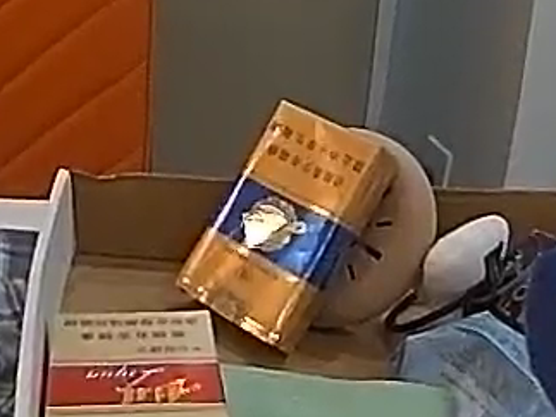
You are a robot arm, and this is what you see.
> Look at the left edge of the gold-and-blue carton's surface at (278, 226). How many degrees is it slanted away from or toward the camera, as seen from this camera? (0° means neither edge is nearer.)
Away by 24 deg
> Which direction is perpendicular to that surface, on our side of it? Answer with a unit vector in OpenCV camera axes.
x=-0.40, y=-0.26, z=-0.88
